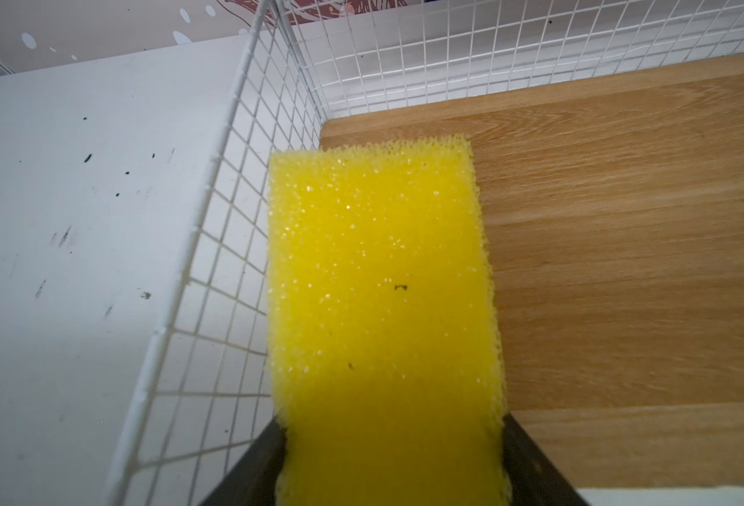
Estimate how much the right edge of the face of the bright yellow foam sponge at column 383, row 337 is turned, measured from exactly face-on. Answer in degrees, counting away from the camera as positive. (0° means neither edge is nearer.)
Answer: 0
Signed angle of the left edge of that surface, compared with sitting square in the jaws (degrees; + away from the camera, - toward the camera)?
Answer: 0
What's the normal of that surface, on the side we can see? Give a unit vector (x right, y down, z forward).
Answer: [-0.04, -0.21, -0.98]
